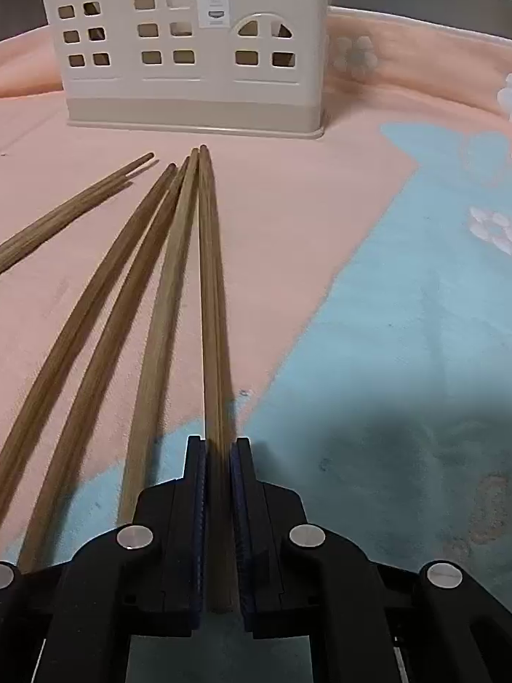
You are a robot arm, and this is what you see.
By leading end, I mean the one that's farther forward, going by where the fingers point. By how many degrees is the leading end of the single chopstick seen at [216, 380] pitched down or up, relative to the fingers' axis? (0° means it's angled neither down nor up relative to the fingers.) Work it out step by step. Ends: upper [205, 147]; lower [226, 612]
Axis, lower to upper (right, down, forward): [-0.09, -0.77, 0.63]
Fingers: [-0.10, -0.26, 0.96]
Result: 35 deg up
